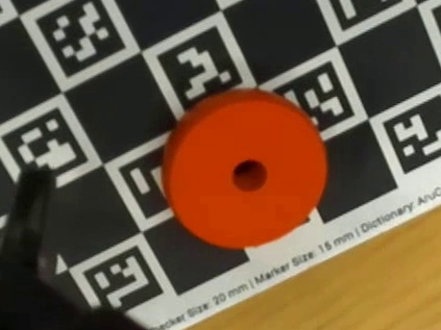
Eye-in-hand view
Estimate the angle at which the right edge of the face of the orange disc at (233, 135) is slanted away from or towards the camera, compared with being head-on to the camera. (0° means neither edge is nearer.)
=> 11° away from the camera.
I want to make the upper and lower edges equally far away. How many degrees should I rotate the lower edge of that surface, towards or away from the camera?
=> Turn it 19° towards the camera.
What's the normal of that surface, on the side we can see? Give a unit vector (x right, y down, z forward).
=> (0.17, 0.36, -0.92)
